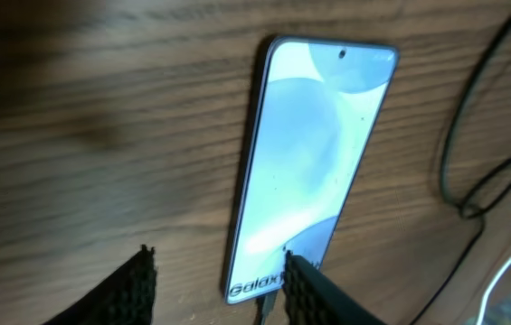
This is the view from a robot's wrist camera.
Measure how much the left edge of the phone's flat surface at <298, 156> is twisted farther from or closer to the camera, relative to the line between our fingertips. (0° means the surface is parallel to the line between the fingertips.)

23 degrees closer to the camera.

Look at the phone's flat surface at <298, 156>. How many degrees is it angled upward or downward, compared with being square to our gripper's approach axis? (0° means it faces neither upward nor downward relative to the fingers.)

5 degrees downward.

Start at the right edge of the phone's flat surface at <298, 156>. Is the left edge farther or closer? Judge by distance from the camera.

Closer.

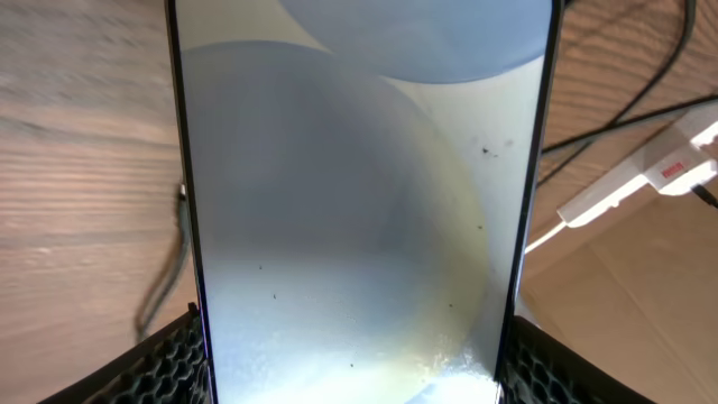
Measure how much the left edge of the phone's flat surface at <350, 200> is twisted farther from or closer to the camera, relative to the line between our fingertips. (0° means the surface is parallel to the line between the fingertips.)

1 degree farther from the camera.

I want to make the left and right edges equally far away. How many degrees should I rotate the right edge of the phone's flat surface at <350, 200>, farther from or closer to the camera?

Turn it 3 degrees farther from the camera.

